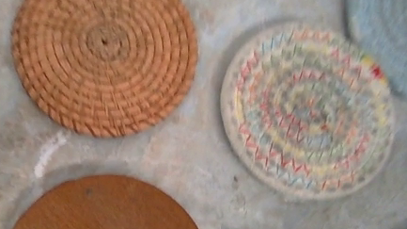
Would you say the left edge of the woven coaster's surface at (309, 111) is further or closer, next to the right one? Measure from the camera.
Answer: Closer
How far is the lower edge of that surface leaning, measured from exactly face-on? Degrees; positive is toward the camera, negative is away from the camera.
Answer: 19
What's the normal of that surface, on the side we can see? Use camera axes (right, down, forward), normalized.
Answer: [0.32, -0.27, -0.91]
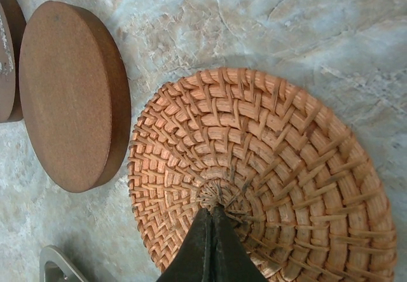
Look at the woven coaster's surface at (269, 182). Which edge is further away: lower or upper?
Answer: Lower
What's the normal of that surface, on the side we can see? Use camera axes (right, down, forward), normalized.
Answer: [-0.59, 0.15, -0.79]
